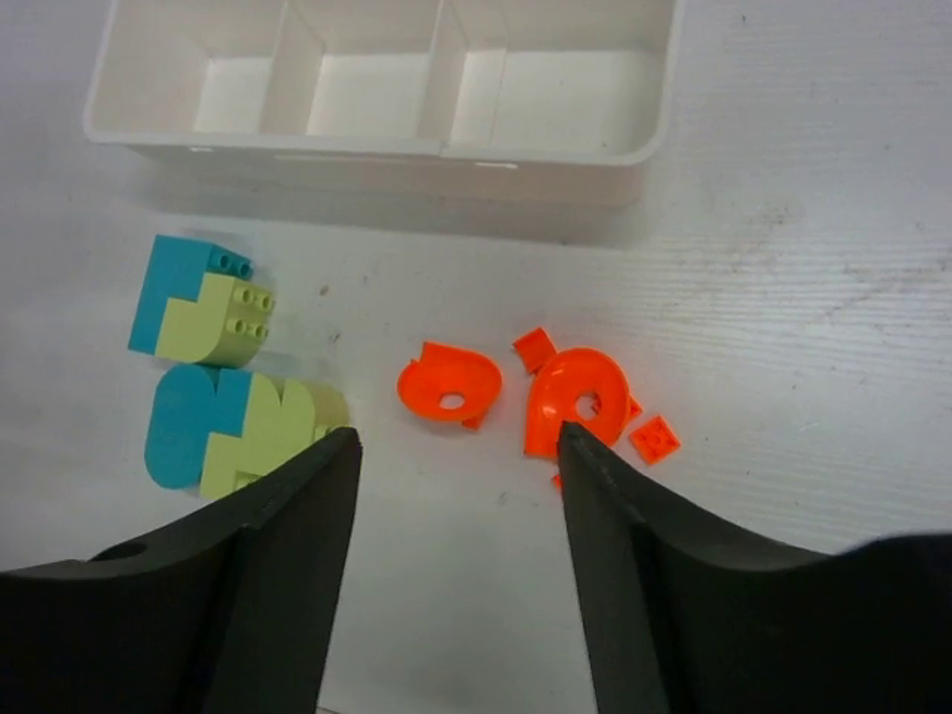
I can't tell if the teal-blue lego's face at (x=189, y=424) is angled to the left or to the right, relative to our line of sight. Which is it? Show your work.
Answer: Normal (right, down, forward): x=-0.28, y=-0.11, z=-0.95
Result: Left.
